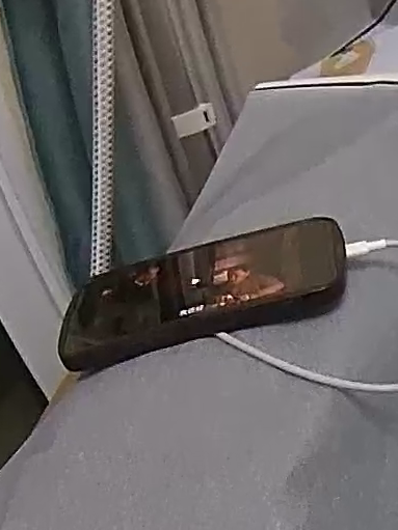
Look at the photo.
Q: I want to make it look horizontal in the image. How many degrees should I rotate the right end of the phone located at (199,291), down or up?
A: turn it down by 15°
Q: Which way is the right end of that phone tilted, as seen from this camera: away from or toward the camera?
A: toward
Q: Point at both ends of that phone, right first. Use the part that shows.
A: (348,257) and (54,333)
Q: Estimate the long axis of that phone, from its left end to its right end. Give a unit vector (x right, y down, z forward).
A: (0.96, -0.20, -0.20)
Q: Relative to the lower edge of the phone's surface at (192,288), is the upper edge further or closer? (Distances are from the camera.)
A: further
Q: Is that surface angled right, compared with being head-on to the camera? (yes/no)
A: no
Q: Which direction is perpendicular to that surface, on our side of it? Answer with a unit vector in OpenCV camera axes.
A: (-0.29, -0.82, -0.50)
